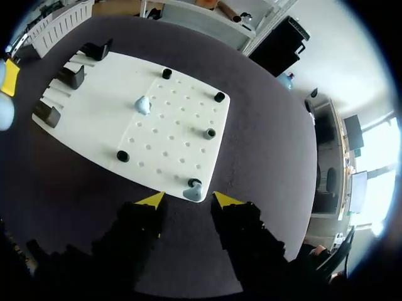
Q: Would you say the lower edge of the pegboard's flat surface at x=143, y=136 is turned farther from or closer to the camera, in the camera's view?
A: Closer to the camera
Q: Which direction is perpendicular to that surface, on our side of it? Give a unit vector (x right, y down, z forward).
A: x=0.36, y=-0.18, z=-0.91
